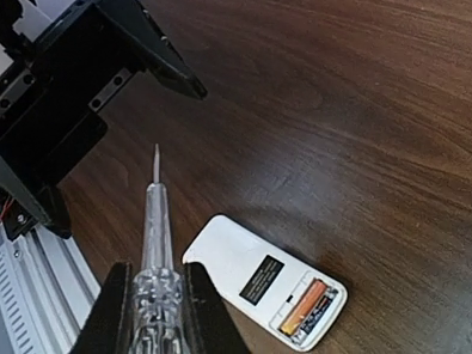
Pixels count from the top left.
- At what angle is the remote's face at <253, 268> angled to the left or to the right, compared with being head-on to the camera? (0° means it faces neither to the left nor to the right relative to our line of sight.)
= Left by 22 degrees.
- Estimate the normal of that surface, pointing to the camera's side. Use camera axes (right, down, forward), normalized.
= (-0.40, -0.46, -0.79)
